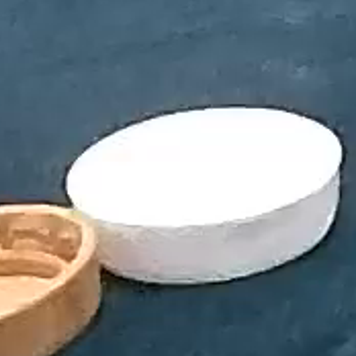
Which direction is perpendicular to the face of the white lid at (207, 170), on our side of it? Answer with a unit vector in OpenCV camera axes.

x=-0.14, y=-0.87, z=-0.48

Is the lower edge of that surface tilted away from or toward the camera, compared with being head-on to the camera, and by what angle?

61 degrees toward

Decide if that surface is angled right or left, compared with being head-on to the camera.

left

